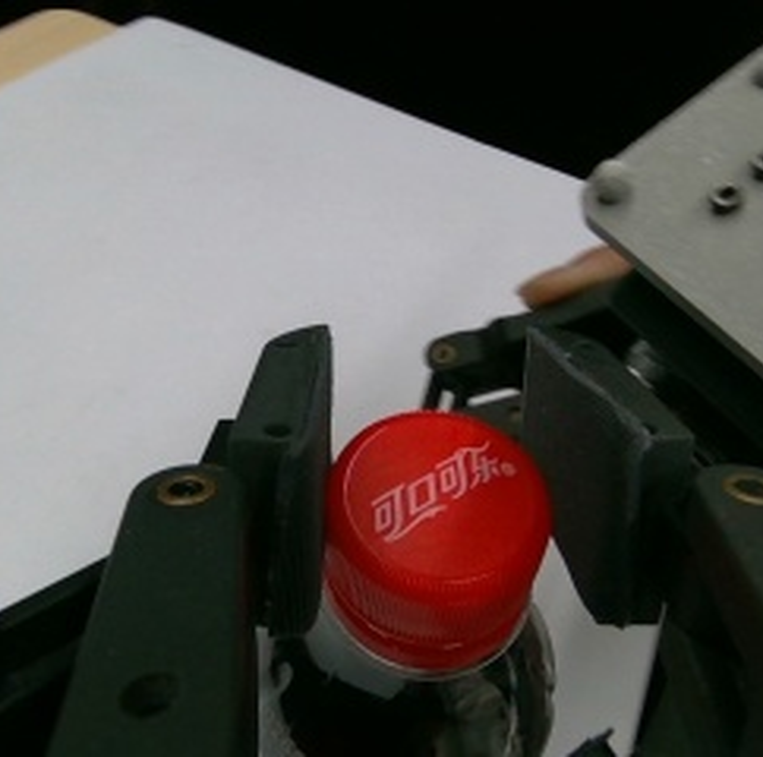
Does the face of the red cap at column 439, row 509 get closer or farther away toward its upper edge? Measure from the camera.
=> Farther away.
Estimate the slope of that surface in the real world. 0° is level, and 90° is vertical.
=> 9°.
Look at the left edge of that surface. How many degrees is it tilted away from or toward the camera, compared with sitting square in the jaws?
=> 0°.
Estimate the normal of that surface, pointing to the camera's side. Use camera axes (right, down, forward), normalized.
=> x=0.00, y=-0.65, z=-0.76
